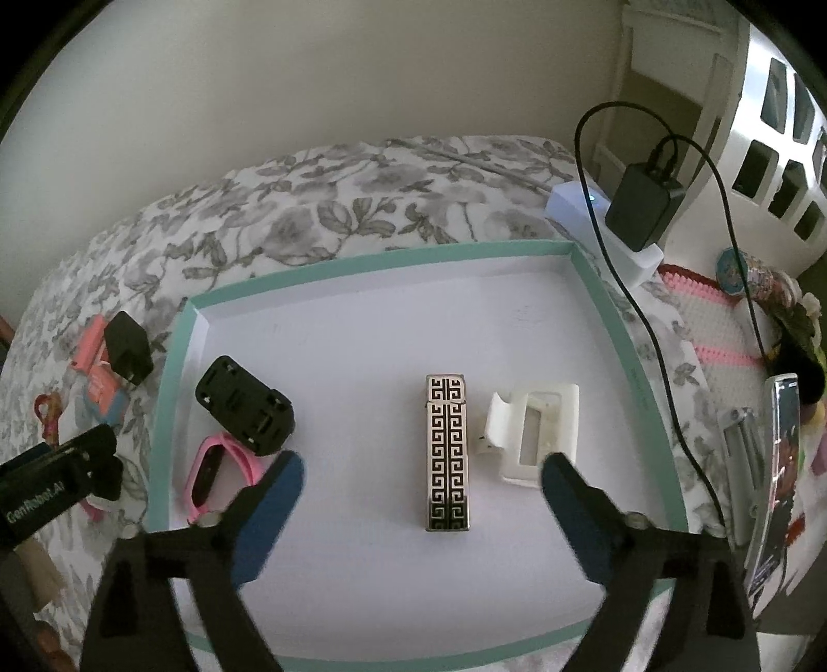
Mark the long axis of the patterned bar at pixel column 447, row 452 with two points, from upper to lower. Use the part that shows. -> column 443, row 374 and column 450, row 530
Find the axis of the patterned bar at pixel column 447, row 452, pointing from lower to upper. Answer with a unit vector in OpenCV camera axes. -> (-0.01, -0.84, 0.54)
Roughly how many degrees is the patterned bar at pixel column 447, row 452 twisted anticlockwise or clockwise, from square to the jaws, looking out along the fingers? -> anticlockwise by 1°
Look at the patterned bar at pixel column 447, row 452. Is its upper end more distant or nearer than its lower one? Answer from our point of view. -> more distant
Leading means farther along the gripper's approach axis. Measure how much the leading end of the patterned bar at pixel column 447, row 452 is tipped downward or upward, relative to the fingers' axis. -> upward by 48°
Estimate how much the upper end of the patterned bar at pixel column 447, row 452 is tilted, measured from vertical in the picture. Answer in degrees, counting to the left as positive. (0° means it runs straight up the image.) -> 3
